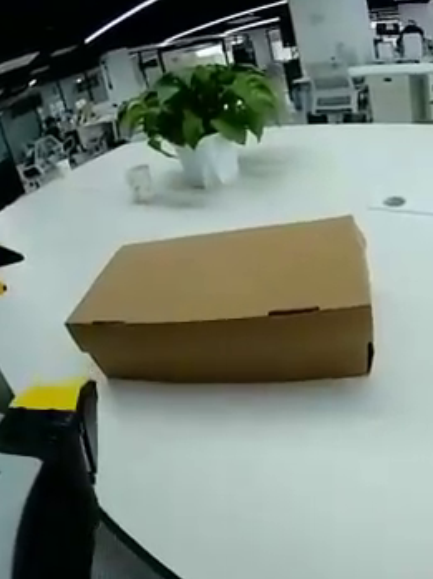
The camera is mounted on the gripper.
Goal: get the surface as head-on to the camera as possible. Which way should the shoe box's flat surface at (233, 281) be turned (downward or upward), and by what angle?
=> turn it 55 degrees down
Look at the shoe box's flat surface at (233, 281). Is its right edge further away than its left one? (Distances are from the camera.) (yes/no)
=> no
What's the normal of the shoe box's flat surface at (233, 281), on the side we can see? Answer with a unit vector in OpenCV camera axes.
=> (-0.28, -0.78, -0.56)
